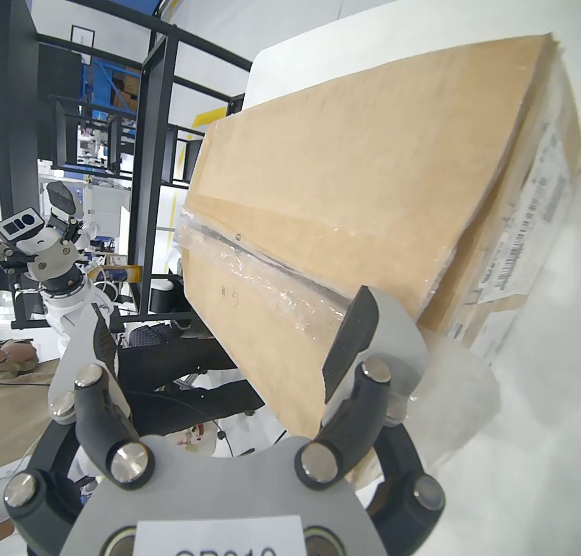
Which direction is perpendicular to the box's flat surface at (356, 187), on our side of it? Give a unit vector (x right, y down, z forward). [-0.73, -0.04, -0.68]
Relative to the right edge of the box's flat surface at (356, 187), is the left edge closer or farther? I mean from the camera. farther
